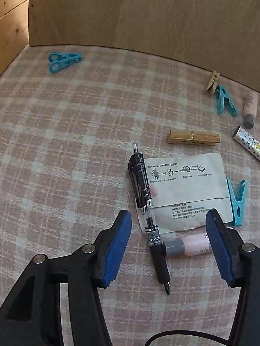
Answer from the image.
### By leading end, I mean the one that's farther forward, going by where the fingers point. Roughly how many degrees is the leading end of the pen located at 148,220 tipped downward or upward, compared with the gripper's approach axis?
62 degrees upward

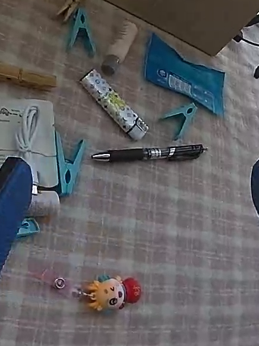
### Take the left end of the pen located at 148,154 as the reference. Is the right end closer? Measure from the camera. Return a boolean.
false

